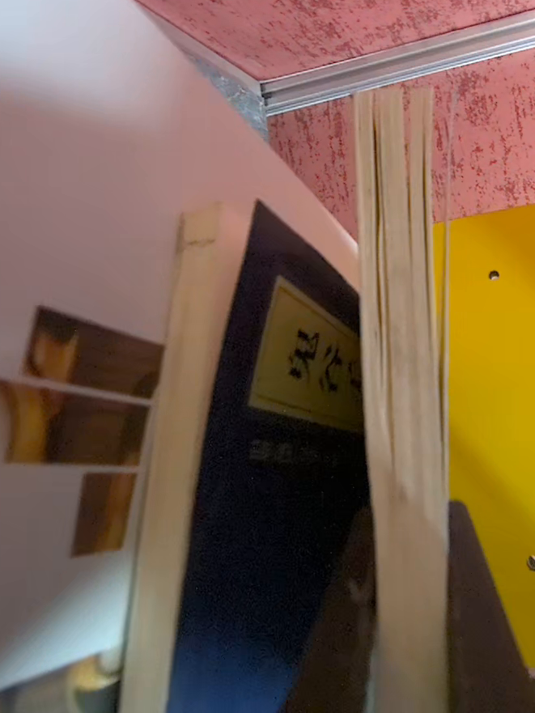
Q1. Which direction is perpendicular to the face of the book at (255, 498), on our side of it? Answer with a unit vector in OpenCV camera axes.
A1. [0.84, -0.02, -0.55]

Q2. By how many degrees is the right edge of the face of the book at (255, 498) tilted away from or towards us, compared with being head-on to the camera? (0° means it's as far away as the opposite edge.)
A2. 56° away from us

